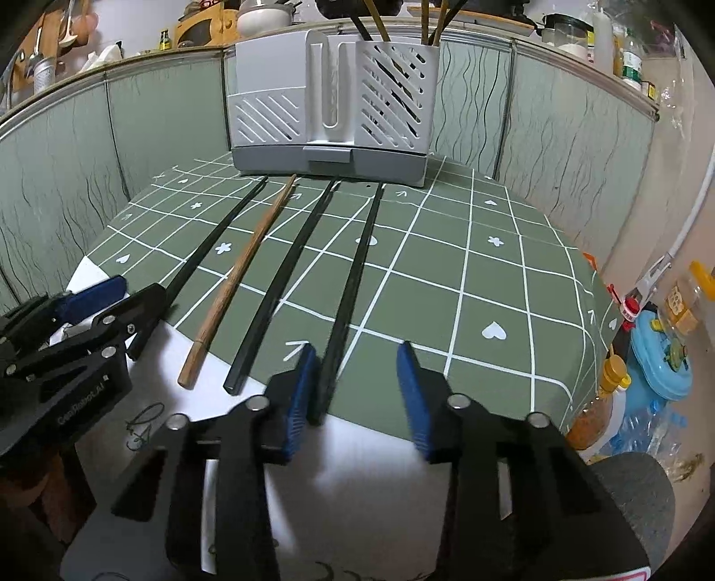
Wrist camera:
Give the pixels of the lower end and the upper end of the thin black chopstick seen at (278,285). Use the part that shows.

(229,394) and (335,179)

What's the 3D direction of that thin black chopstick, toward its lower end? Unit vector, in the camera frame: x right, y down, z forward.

x=-0.14, y=0.69, z=-0.71

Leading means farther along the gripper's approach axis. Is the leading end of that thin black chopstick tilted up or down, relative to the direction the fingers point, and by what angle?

up by 29°

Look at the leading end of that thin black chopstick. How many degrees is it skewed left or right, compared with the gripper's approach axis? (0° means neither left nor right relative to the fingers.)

right by 10°

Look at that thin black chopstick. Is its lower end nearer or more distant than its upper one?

nearer

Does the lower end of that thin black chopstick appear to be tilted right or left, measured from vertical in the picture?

left

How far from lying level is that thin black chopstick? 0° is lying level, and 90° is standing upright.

1°

